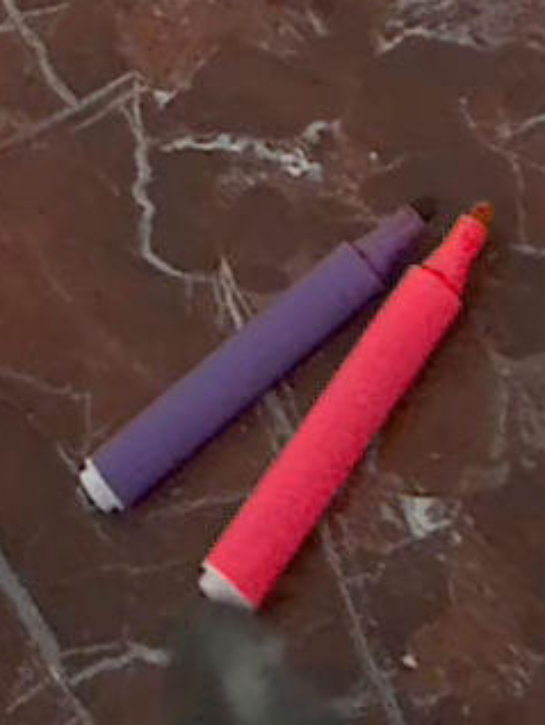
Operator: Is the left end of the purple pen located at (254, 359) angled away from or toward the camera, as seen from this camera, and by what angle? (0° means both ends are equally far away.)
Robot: away by 2°
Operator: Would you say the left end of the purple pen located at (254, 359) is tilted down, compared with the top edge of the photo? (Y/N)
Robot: Y
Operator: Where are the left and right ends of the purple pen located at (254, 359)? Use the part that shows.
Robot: (88, 497) and (423, 220)
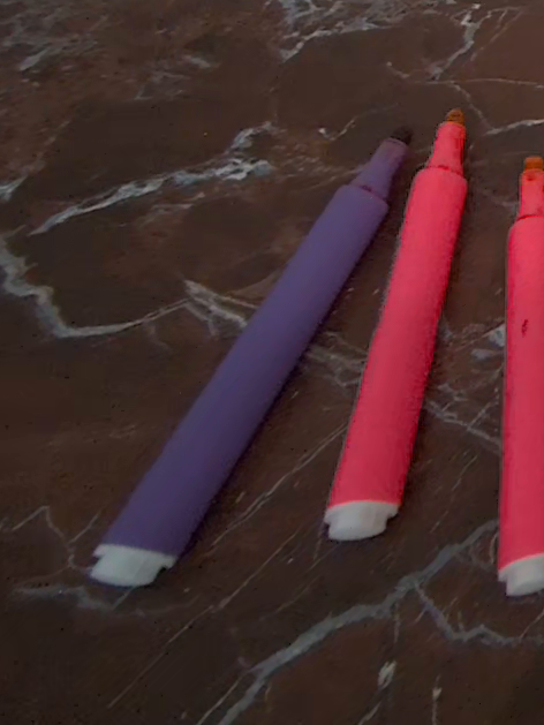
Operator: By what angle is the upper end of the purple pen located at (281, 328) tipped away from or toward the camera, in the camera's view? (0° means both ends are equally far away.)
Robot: away by 14°
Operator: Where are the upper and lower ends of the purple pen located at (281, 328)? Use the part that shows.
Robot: (409, 132) and (113, 585)
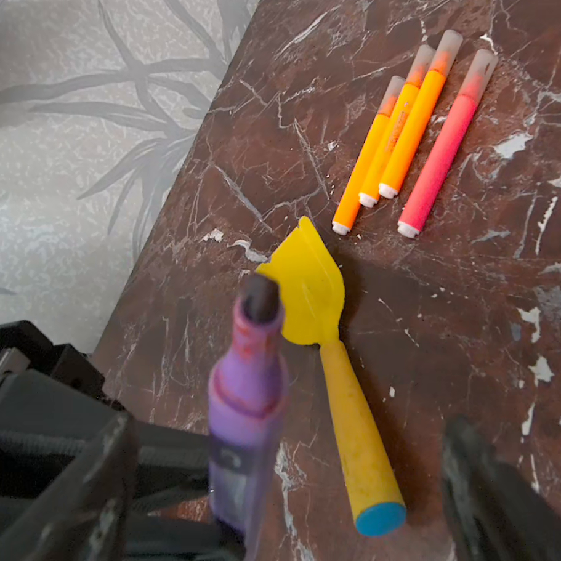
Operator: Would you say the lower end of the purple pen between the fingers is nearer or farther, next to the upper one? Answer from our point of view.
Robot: farther
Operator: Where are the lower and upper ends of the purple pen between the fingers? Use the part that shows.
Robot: (229, 557) and (264, 274)
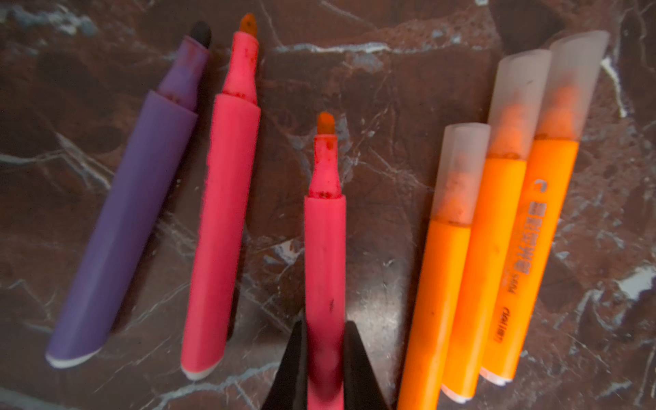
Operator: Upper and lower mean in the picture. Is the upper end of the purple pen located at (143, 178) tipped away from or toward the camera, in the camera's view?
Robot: toward
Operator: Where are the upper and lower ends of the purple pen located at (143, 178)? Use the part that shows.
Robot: (205, 23) and (66, 367)
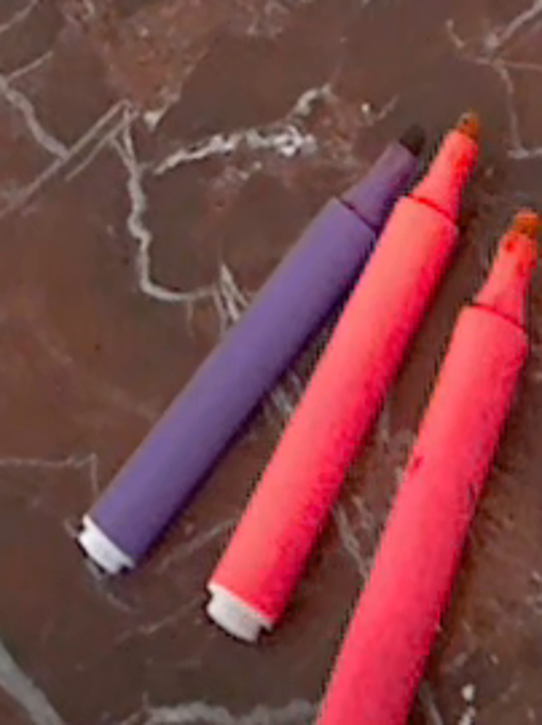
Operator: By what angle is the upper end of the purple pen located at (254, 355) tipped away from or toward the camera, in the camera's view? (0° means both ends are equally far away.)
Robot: toward by 2°
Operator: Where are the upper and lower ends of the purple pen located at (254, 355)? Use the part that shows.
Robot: (409, 150) and (95, 565)
